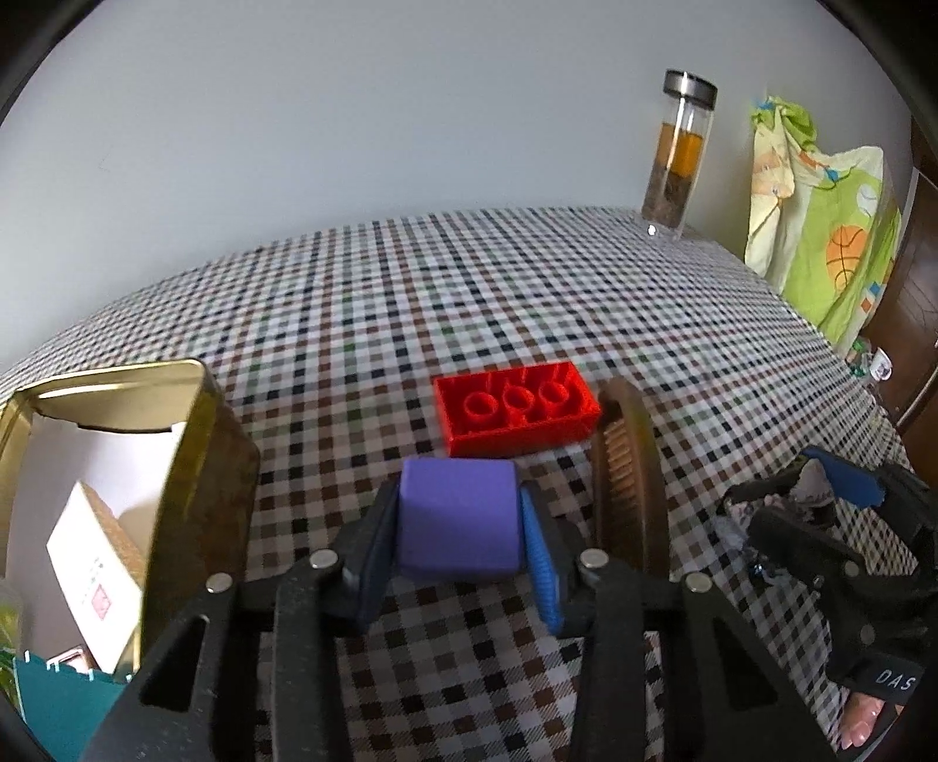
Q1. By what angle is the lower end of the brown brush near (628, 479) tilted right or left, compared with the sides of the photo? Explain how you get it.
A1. Ends: lower (634, 581); upper (612, 378)
Result: 6° right

